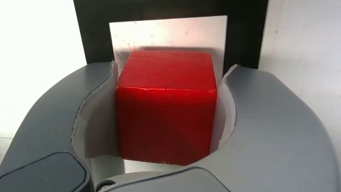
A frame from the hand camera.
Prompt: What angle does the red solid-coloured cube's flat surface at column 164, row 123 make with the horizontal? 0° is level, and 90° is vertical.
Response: 9°.

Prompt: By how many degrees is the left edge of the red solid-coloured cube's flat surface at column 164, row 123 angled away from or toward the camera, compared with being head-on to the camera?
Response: 5° away.

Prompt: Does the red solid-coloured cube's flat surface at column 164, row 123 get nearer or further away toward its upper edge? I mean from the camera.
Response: Nearer.

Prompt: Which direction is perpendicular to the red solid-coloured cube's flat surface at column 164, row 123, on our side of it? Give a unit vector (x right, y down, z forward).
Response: [-0.05, 0.43, -0.90]

